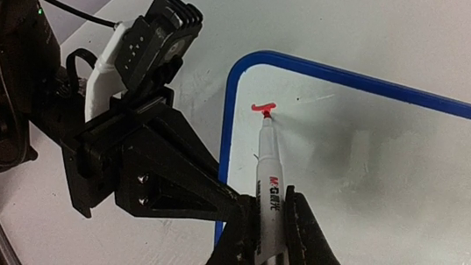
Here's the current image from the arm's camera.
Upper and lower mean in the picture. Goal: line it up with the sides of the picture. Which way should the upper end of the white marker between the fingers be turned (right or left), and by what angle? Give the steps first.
Ends: upper (267,110); lower (273,264)
Result: turn it right by 2°
